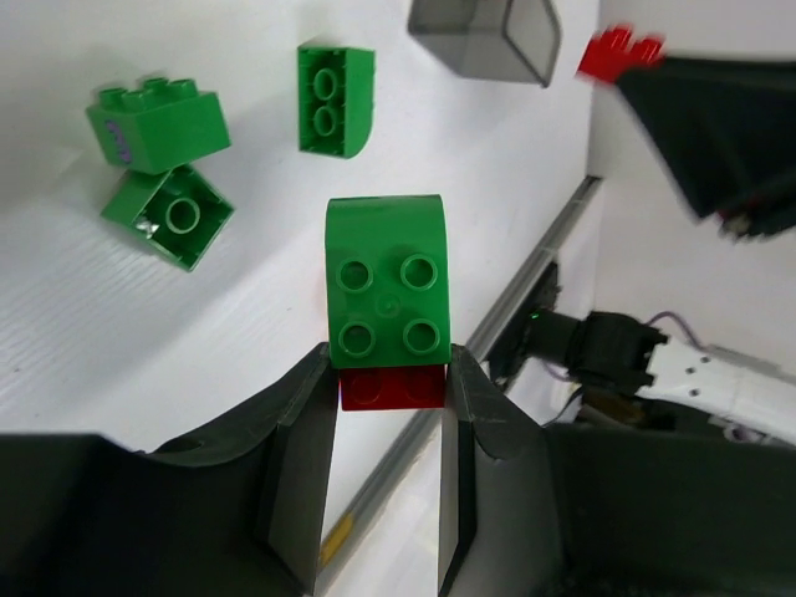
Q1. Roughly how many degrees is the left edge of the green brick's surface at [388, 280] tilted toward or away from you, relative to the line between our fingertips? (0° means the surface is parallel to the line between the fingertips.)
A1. away by 1 degree

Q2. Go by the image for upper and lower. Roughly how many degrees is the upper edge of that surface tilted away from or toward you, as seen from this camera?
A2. away by 7 degrees

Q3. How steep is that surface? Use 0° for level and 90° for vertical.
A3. 61 degrees

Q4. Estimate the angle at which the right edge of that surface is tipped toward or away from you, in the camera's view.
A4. toward by 2 degrees

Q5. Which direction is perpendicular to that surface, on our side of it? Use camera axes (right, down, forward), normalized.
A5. [-0.02, -0.09, -1.00]

